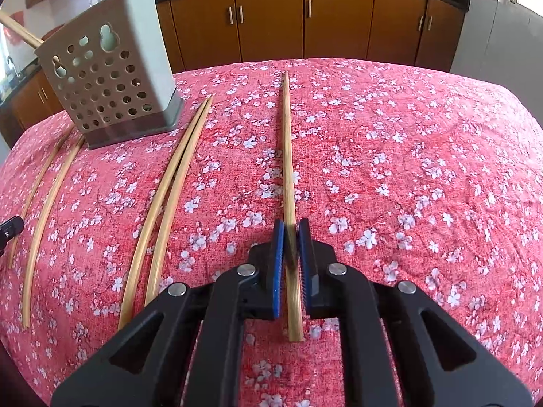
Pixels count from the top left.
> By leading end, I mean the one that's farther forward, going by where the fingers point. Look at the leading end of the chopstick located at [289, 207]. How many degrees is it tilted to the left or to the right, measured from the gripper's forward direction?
3° left
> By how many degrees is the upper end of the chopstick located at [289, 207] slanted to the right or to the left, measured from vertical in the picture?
2° left
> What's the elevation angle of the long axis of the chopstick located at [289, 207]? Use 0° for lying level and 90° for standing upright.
1°
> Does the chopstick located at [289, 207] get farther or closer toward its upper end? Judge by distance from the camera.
farther
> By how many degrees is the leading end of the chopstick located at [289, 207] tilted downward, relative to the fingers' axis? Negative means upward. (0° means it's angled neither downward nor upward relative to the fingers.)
-35
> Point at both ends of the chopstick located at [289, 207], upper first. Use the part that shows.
[285, 71] and [295, 342]
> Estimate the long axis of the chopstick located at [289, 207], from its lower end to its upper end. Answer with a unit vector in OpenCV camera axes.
[0.02, -0.85, 0.52]
